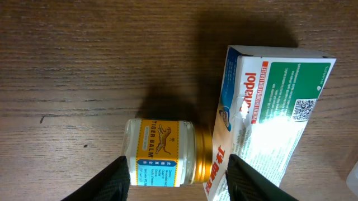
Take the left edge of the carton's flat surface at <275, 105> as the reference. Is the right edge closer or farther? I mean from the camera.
Farther.
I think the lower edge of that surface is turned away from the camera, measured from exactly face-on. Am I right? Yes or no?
Yes.
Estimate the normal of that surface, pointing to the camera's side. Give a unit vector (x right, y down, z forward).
x=0.08, y=0.43, z=-0.90
